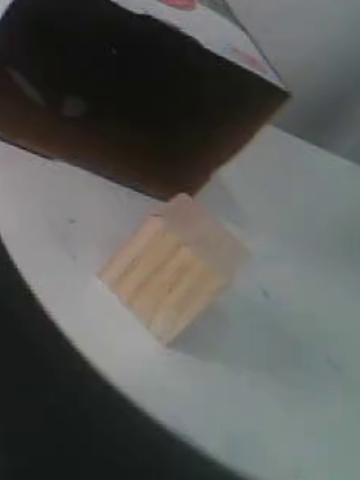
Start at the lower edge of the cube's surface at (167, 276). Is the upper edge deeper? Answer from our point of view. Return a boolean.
False

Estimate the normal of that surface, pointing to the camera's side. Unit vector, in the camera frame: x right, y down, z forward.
[-0.26, 0.27, -0.93]

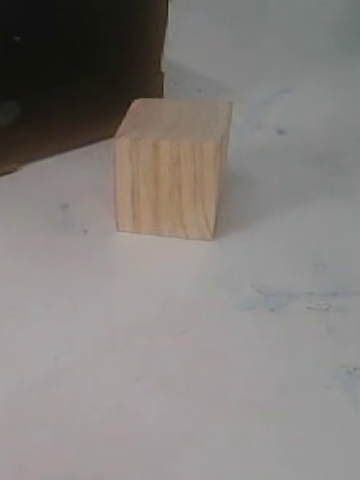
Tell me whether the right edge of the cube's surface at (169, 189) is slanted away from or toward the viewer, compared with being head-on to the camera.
Toward the viewer

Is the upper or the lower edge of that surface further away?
The lower edge

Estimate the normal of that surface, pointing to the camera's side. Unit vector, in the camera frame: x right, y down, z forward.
[-0.13, 0.46, -0.88]

